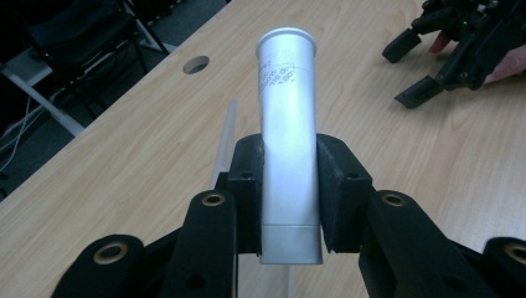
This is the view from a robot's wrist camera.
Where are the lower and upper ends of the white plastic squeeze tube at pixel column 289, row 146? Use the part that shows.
column 292, row 263 and column 285, row 27
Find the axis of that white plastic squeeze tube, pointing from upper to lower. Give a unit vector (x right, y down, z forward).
(0.00, 0.95, -0.31)
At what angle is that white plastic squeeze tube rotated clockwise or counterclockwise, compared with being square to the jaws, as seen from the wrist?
0 deg.
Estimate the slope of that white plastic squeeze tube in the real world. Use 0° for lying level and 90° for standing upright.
18 deg.
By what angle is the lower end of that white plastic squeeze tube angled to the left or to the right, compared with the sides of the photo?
2 deg to the right.
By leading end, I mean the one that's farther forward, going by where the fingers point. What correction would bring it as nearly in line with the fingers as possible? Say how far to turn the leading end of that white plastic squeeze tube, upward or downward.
Turn it 54 deg downward.
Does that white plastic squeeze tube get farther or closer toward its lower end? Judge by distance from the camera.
Closer.
